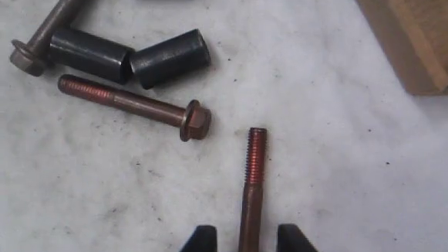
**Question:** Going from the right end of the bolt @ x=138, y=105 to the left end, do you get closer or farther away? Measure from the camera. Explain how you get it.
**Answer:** Ends: left x=59, y=80; right x=209, y=127
Axis, right to left (right, down, forward): x=-0.94, y=-0.29, z=0.19
Result: Farther away.

